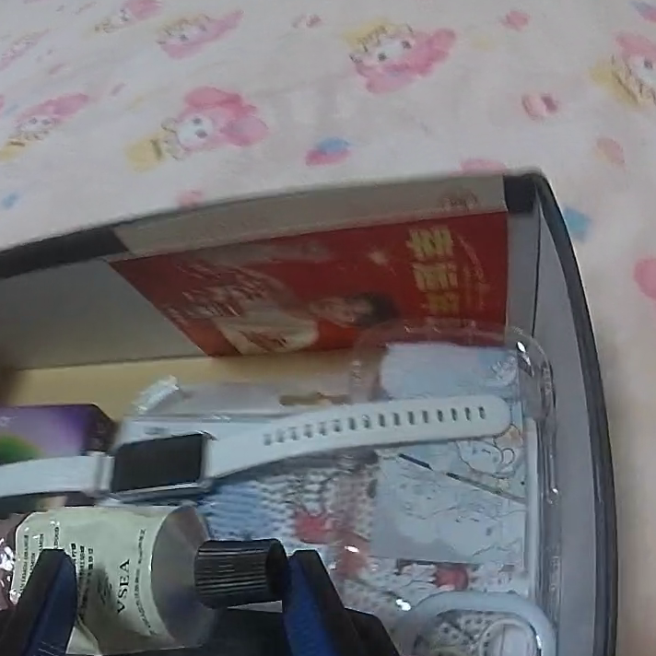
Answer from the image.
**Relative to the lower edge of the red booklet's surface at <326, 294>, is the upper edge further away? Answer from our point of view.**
no

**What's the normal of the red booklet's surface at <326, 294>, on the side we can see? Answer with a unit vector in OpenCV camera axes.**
(-0.06, 0.87, -0.48)

